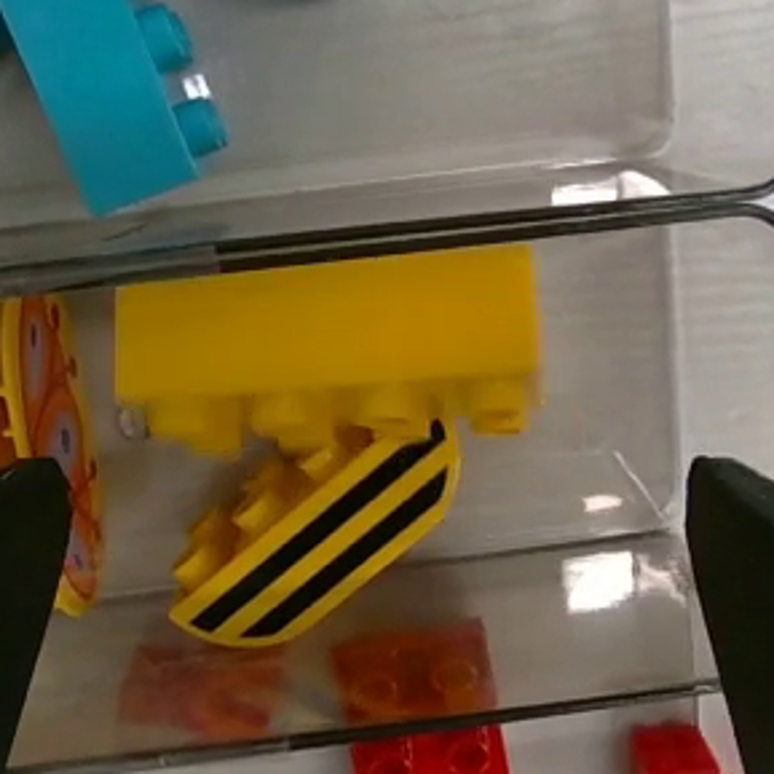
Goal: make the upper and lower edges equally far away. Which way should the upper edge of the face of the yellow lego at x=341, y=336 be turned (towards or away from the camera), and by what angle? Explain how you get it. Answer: Normal (right, down, forward): x=-0.07, y=0.09, z=-0.99
Result: Turn it away from the camera by 3 degrees.
